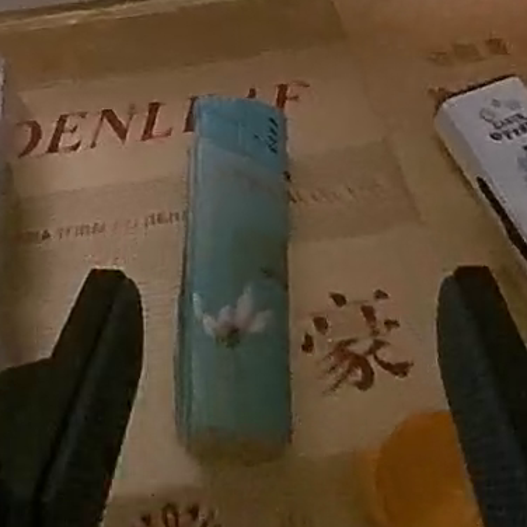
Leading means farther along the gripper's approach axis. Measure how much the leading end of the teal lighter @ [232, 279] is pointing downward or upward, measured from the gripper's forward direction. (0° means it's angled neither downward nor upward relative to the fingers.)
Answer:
37 degrees upward
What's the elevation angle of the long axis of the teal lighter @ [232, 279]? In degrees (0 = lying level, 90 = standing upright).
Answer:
2 degrees
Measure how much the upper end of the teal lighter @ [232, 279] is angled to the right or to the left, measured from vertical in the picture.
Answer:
3 degrees to the right
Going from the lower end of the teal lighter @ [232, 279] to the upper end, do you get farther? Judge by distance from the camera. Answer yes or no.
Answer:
yes
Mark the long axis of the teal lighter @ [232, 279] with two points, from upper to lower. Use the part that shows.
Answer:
[243, 98] and [224, 460]
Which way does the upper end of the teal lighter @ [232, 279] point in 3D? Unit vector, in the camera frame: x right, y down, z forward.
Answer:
(0.03, -0.91, 0.42)
